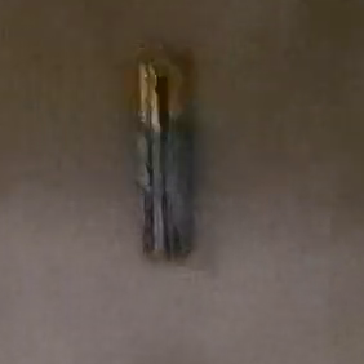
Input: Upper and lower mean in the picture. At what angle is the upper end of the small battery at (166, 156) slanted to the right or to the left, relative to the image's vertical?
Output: 2 degrees to the left.
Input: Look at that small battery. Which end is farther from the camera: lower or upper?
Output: The lower end.
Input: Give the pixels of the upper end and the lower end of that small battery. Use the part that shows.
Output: (163, 51) and (170, 261)
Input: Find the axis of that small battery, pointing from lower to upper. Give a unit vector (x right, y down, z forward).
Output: [-0.03, -0.91, -0.41]
